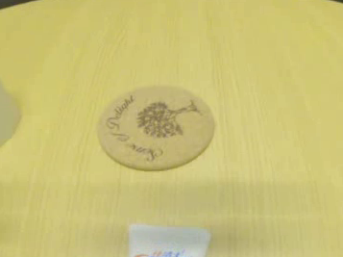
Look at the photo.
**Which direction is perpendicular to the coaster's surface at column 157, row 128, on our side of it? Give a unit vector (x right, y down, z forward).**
[-0.04, -0.66, -0.75]

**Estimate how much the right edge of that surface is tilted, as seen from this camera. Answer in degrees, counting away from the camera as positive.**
-6

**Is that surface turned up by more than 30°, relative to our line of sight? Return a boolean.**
True

